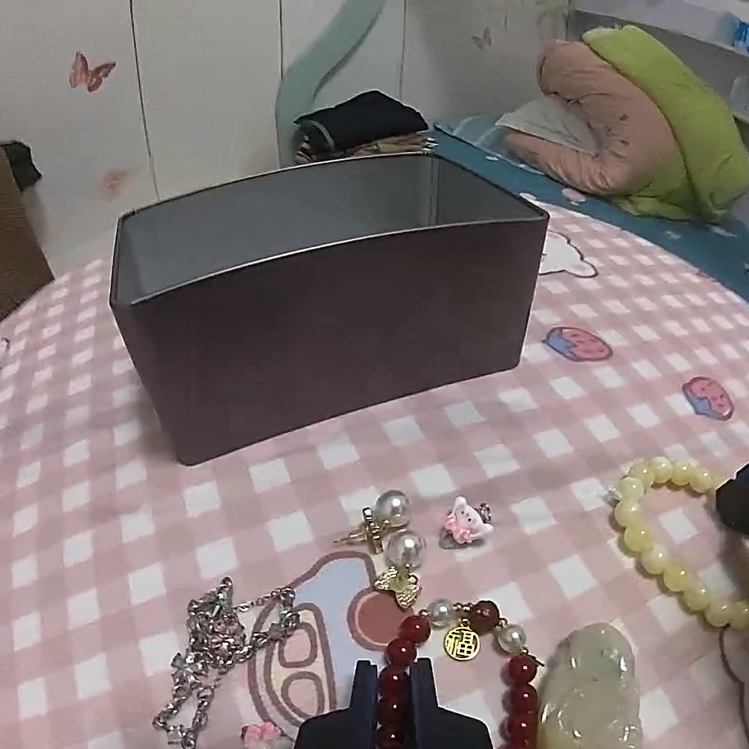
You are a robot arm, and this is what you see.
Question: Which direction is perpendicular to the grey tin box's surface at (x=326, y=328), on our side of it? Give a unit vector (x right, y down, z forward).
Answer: [0.37, 0.59, -0.72]

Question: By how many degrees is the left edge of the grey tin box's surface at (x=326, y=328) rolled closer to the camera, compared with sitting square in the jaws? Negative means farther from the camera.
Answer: 24

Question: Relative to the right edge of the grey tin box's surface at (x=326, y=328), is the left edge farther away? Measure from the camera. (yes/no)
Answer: no

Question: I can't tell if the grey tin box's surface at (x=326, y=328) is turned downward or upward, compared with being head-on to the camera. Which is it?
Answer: down

